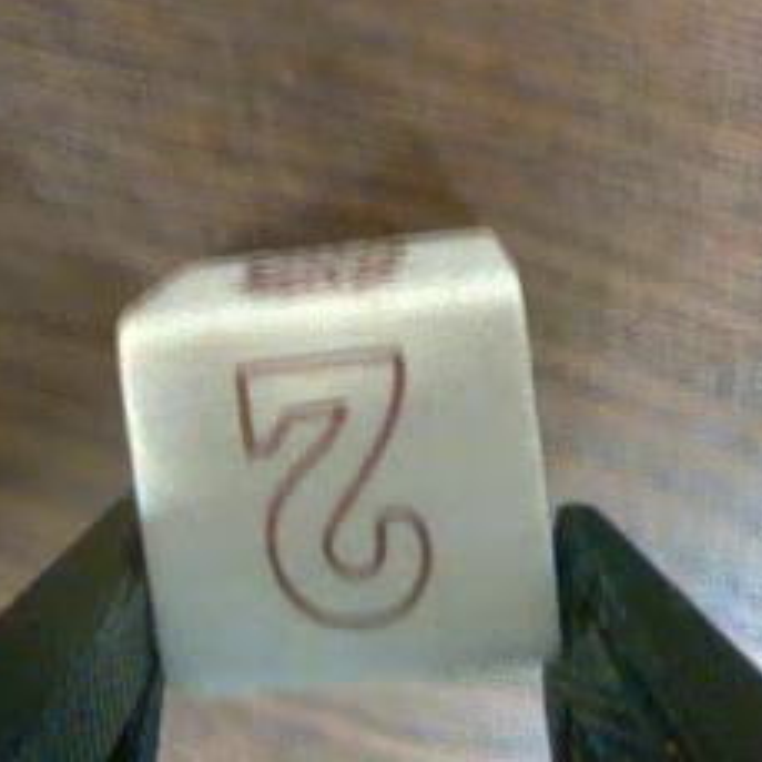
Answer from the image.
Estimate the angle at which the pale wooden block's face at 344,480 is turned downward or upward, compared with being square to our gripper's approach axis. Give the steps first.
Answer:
Normal (right, down, forward): [-0.02, 0.12, -0.99]
Fingers: [-0.02, -0.59, 0.81]
Result: 29 degrees up.
